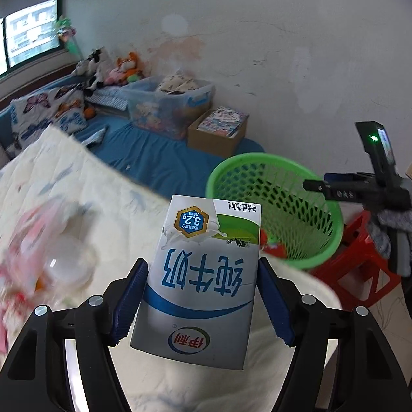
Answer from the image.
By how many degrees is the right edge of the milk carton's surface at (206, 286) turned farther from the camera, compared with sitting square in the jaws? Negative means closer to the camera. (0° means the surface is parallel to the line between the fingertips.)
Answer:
-4
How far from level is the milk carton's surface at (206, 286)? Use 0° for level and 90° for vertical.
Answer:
9°
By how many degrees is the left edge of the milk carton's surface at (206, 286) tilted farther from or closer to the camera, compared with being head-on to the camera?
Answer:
1° farther
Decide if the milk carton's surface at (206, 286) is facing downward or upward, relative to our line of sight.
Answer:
Up
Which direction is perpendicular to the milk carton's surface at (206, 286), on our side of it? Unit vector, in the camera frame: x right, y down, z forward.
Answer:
x=-0.02, y=-0.55, z=-0.83
